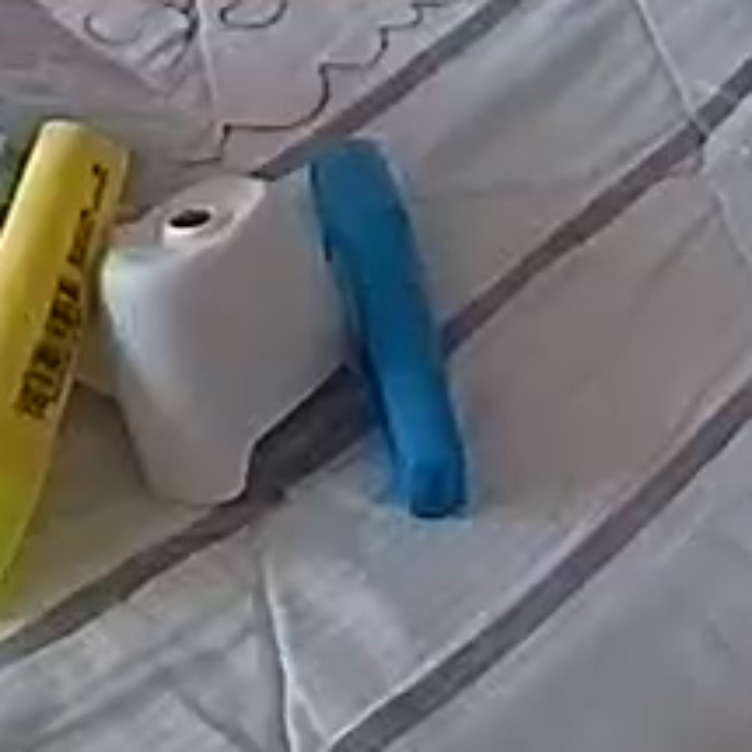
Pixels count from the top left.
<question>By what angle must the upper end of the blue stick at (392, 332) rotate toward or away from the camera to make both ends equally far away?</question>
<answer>Turn it toward the camera by 41 deg</answer>
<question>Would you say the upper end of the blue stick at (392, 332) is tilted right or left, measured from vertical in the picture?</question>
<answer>Left</answer>
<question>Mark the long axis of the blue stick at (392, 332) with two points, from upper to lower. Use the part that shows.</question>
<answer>(346, 141) and (439, 522)</answer>
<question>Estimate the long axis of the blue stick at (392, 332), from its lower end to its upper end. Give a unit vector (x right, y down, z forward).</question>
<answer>x=-0.17, y=-0.75, z=0.64</answer>
